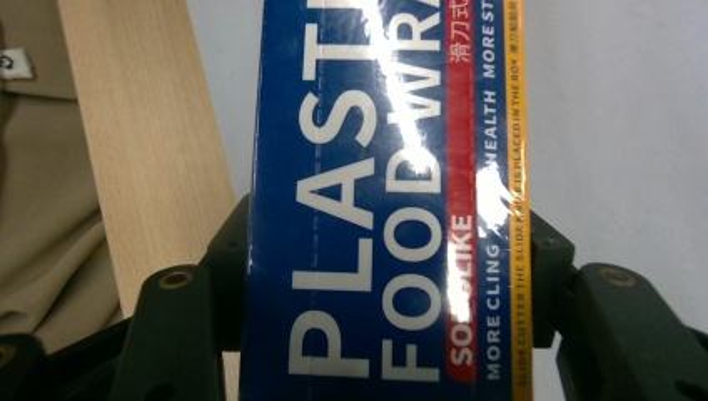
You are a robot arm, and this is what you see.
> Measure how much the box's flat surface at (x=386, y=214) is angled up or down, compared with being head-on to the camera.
5° up.
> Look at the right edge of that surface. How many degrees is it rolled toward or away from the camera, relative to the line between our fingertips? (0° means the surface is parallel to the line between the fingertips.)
3° toward the camera.
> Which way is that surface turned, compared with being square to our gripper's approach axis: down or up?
Up.
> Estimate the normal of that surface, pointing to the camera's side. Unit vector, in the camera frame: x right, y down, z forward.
(-0.04, -0.12, -0.99)
